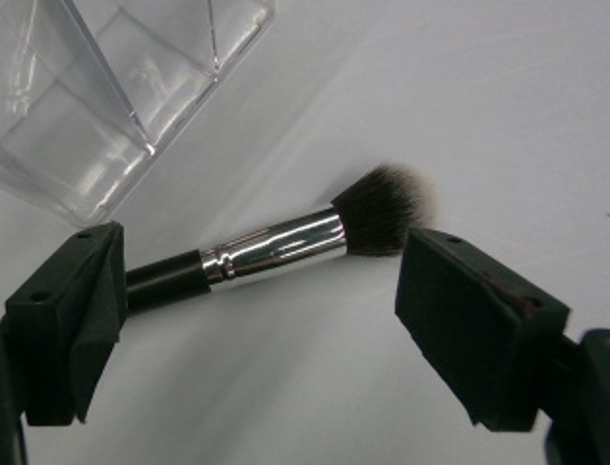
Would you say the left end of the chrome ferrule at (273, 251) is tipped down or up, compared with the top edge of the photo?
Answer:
down
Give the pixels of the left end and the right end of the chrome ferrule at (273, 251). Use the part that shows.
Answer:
(205, 272) and (344, 229)
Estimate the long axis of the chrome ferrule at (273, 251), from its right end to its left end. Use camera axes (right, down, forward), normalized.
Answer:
x=-0.94, y=0.30, z=-0.15
